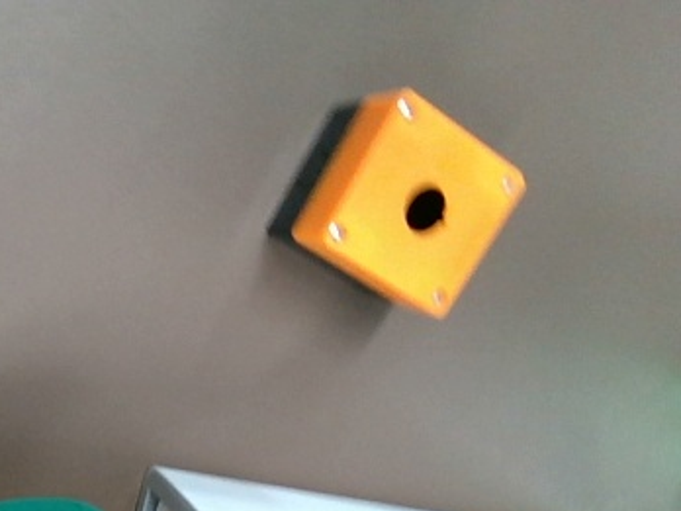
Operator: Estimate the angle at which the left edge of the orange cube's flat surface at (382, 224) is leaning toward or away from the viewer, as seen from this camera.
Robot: 31 degrees toward the viewer
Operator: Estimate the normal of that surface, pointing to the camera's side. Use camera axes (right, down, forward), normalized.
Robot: x=0.47, y=0.09, z=-0.88
